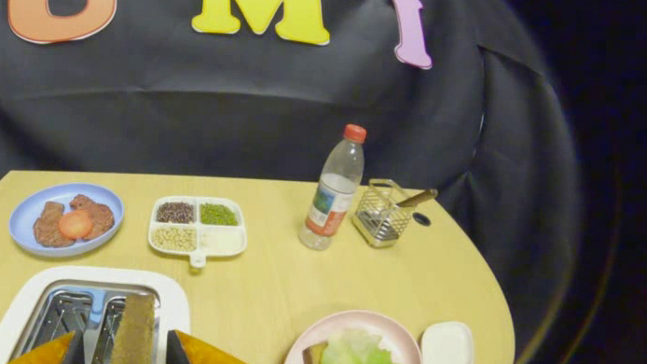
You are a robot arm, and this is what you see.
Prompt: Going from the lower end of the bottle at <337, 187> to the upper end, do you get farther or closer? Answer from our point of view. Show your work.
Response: Ends: upper <354, 124>; lower <312, 249>
Axis, lower to upper (right, down, forward): (0.28, -0.91, -0.31)
Result: closer

